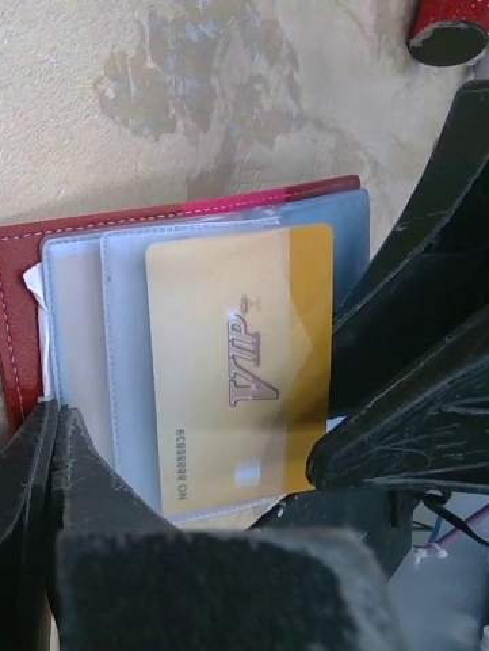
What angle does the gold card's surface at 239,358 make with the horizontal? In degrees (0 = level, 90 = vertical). 35 degrees.
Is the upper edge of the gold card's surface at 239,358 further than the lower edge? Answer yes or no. No.
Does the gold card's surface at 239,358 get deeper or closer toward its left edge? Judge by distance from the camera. Closer.
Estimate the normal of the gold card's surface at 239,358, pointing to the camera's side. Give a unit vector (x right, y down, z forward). [0.39, 0.23, -0.89]
